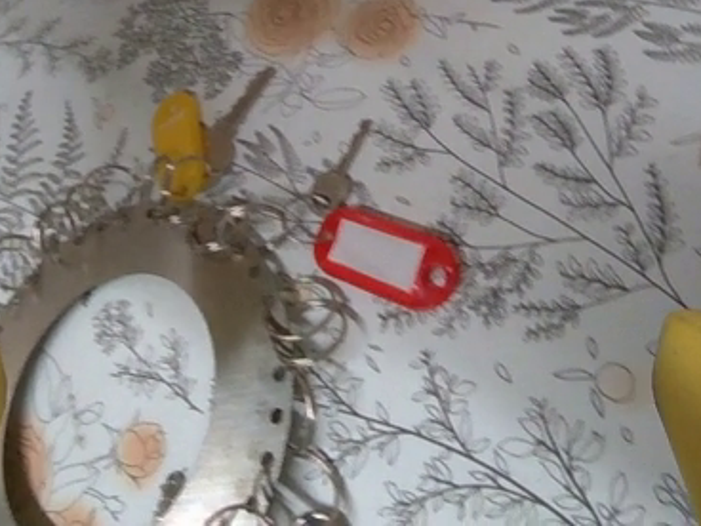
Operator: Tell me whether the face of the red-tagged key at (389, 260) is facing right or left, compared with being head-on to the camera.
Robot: left
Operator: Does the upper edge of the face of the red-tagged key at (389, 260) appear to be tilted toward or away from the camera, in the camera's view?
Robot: away
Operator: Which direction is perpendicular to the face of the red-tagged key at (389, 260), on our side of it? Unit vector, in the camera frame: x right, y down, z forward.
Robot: [-0.40, -0.26, -0.88]
